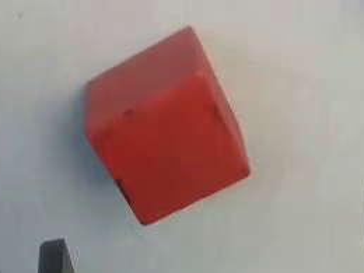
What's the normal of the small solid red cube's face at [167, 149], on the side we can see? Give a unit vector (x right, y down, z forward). x=0.05, y=0.50, z=-0.87
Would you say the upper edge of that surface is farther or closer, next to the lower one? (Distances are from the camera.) closer
